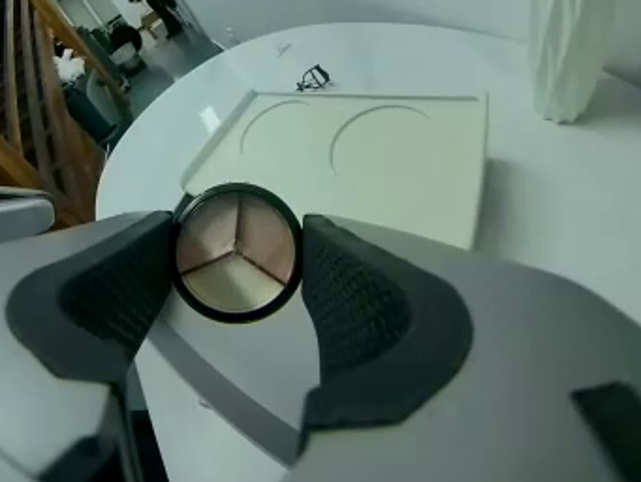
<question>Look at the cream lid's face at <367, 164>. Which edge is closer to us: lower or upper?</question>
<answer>Lower.</answer>
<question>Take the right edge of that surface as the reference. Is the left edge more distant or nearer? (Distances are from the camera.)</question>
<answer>More distant.</answer>
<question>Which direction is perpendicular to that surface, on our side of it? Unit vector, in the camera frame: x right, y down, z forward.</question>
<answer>(-0.32, -0.38, -0.87)</answer>
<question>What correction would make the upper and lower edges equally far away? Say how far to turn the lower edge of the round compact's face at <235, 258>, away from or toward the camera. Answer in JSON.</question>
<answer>{"turn": "toward", "degrees": 10}</answer>
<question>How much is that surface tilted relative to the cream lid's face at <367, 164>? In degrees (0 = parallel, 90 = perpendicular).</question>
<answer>46 degrees.</answer>
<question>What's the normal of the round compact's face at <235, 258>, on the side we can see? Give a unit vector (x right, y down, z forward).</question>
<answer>(0.28, 0.10, -0.95)</answer>
